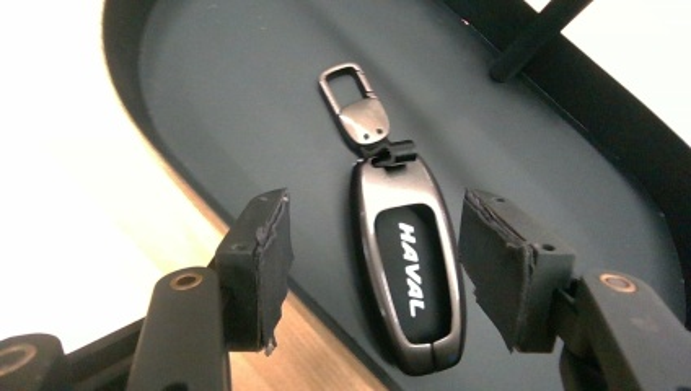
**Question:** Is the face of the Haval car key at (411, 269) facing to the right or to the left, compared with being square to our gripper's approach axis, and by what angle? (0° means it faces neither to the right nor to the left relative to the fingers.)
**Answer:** 0 degrees

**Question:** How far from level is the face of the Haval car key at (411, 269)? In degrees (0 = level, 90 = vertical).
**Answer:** 5 degrees

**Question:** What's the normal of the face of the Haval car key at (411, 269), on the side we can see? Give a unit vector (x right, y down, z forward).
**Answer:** (0.01, -0.22, -0.97)

